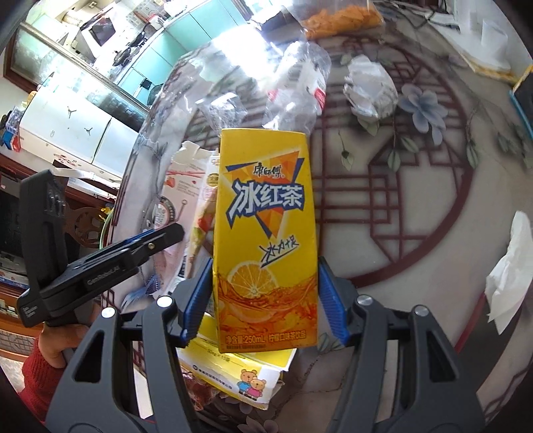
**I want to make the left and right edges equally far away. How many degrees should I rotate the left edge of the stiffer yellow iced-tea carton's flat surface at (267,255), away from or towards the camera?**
Turn it 9 degrees away from the camera.

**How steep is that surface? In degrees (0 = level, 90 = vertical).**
34 degrees.

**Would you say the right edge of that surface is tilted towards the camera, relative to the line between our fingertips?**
No.

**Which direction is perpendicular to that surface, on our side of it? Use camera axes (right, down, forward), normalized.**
x=0.15, y=-0.14, z=-0.98

